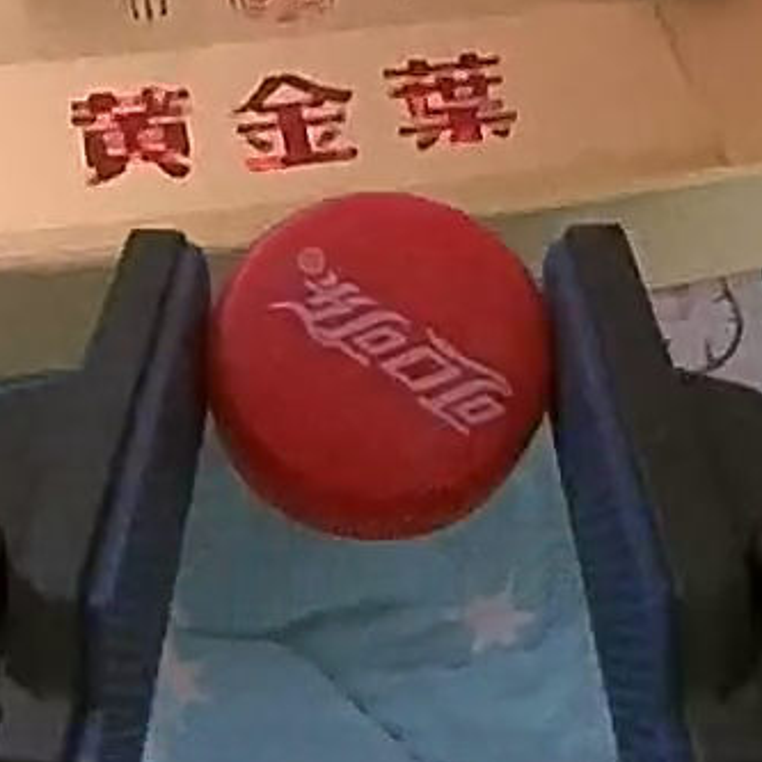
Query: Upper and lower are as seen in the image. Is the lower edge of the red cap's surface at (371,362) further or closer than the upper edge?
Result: Closer.
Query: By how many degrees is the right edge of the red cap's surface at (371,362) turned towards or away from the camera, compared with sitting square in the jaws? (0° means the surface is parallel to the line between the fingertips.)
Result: 1° towards.
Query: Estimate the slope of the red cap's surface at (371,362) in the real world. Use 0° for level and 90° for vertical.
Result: 8°.
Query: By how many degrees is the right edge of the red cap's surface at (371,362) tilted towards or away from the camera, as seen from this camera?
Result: 1° towards.
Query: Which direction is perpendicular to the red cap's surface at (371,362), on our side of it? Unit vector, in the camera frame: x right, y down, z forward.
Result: x=-0.01, y=-0.40, z=-0.92
